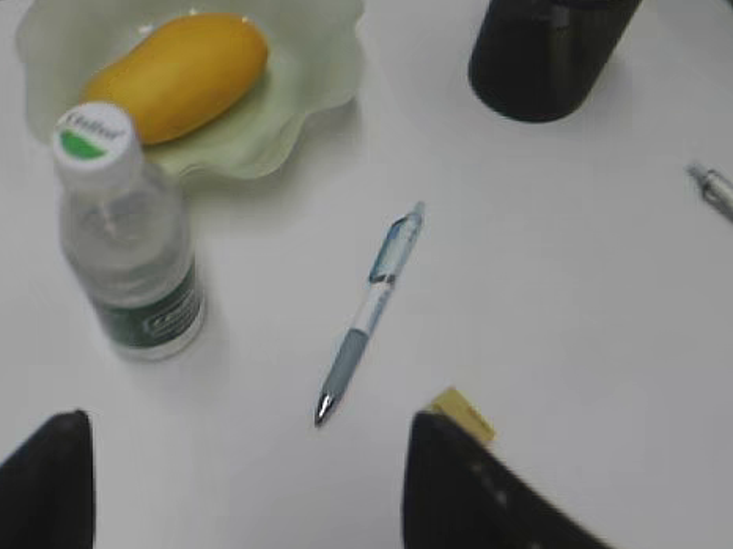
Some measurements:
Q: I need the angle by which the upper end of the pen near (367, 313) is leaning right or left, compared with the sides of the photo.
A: right by 24 degrees
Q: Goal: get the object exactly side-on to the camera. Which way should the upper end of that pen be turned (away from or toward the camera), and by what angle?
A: turn it toward the camera by 24 degrees
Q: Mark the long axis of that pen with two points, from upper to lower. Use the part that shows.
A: (418, 201) and (317, 425)
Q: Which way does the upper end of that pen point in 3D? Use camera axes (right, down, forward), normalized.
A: [0.37, -0.82, 0.44]
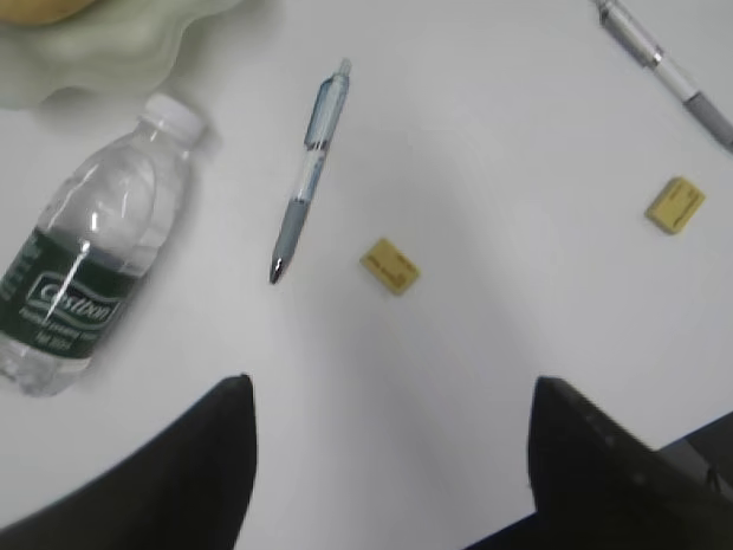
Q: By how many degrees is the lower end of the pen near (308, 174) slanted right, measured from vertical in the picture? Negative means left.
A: -17
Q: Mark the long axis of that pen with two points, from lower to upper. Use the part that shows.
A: (275, 284) and (343, 58)
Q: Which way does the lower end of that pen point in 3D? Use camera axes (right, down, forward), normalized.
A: [-0.29, 0.96, 0.02]
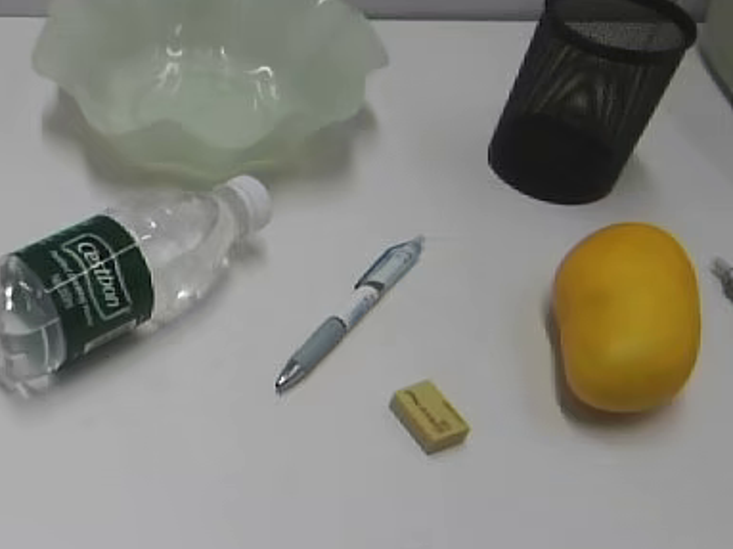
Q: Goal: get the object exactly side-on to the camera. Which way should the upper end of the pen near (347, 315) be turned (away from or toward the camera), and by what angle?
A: turn it toward the camera by 44 degrees
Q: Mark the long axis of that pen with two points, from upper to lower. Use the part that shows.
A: (420, 235) and (277, 391)
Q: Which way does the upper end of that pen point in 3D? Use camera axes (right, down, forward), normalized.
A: [0.46, -0.51, 0.72]
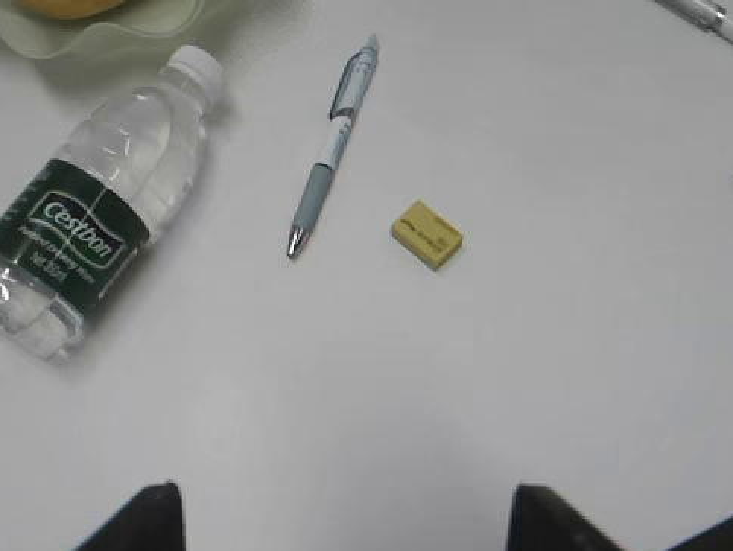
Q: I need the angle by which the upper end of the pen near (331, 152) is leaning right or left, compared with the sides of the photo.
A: right by 20 degrees
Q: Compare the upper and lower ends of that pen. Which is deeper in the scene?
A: the upper end
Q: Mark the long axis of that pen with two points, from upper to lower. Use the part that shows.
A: (373, 35) and (292, 260)
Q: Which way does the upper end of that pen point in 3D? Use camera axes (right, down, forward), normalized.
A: [0.28, -0.87, 0.41]
